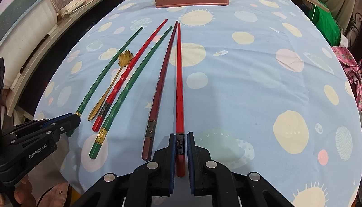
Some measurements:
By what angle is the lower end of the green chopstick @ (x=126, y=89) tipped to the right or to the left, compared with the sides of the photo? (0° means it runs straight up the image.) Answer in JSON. {"direction": "left", "degrees": 31}
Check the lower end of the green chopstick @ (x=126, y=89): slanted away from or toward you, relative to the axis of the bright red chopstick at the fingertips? away
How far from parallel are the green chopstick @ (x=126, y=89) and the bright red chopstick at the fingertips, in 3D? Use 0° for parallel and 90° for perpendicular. 22°
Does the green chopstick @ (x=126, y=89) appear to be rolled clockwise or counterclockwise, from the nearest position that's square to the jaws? CW
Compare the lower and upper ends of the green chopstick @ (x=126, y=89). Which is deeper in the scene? the upper end
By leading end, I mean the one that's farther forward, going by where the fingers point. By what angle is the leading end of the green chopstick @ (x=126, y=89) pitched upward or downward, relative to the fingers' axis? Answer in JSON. {"direction": "up", "degrees": 49}
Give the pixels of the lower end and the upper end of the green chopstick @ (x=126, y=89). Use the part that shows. (x=91, y=158) and (x=172, y=26)
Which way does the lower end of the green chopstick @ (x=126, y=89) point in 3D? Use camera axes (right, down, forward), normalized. (-0.35, 0.84, -0.41)
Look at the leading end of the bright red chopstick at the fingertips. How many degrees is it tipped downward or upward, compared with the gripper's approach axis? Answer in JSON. {"direction": "up", "degrees": 43}
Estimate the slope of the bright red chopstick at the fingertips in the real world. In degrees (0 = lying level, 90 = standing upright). 3°
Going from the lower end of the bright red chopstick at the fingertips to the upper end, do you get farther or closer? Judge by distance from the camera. farther
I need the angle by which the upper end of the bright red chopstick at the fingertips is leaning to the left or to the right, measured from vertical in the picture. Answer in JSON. {"direction": "left", "degrees": 1}
